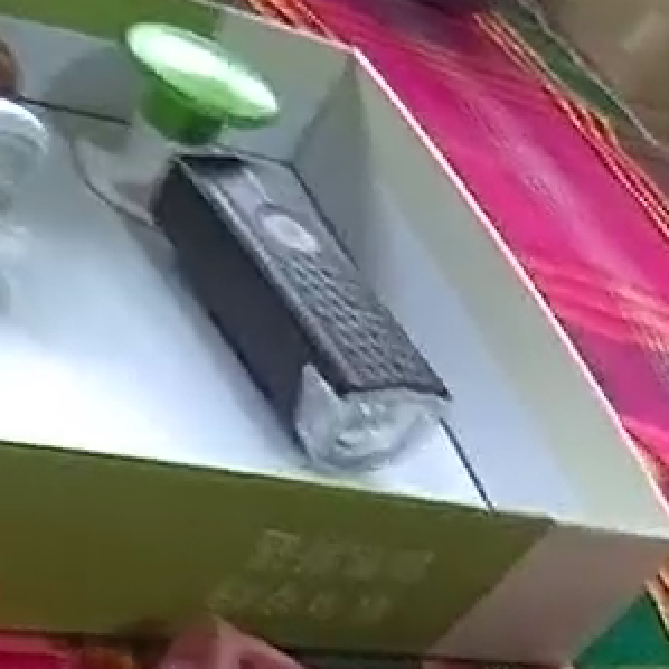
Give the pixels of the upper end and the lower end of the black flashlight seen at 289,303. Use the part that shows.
177,151 and 395,461

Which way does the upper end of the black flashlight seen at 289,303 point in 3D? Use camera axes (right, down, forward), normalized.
(-0.49, -0.69, 0.54)

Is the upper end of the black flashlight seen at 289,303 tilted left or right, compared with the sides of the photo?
left

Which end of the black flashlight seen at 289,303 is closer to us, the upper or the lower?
lower

